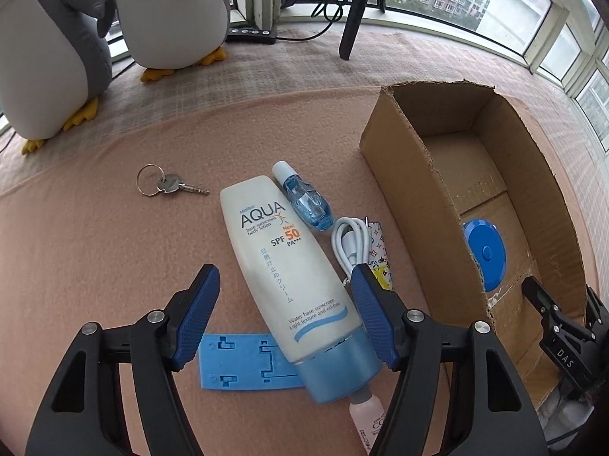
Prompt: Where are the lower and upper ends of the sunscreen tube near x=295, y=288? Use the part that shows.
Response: x=355, y=391 and x=240, y=180

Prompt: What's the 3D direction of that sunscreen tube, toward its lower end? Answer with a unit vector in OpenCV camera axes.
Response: x=0.48, y=0.80, z=-0.36

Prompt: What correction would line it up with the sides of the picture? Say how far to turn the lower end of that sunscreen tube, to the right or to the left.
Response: turn it left by 29°

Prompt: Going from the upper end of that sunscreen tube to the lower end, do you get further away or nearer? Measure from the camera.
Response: nearer

